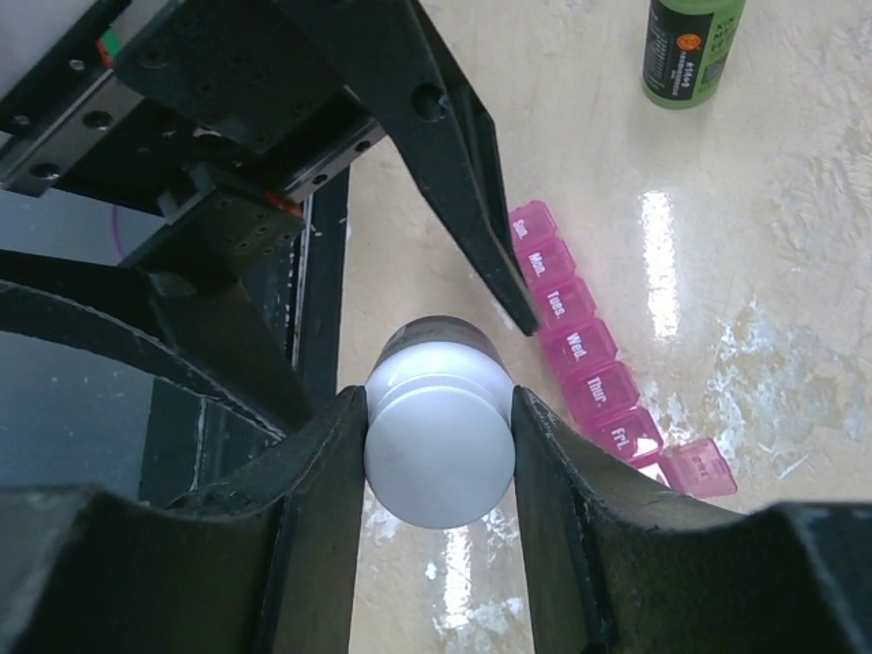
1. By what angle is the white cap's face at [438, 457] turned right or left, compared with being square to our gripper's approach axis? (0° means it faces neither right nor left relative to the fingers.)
Right by 2°
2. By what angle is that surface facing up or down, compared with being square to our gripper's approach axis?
Up by 39°
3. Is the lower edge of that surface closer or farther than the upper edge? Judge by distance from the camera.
Farther
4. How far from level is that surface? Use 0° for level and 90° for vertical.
29°
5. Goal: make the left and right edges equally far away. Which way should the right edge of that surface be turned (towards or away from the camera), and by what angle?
Turn it towards the camera by 1°
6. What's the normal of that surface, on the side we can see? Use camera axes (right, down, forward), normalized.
[0.01, 0.18, -0.98]
